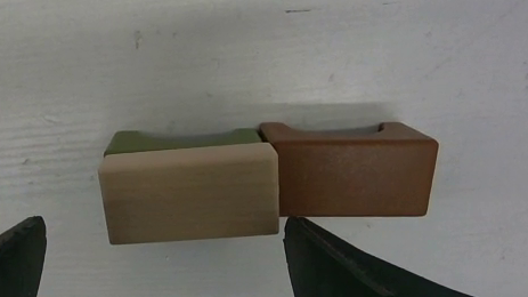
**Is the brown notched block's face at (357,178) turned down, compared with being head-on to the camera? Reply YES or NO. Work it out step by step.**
Normal (right, down, forward): [0.15, 0.29, -0.95]
Result: YES

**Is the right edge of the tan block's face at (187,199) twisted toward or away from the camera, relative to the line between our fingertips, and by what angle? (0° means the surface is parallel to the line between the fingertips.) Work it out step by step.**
Normal (right, down, forward): [0.16, 0.28, -0.95]
Line between the fingertips: [0.98, 0.00, 0.20]
Result: 2° toward the camera.

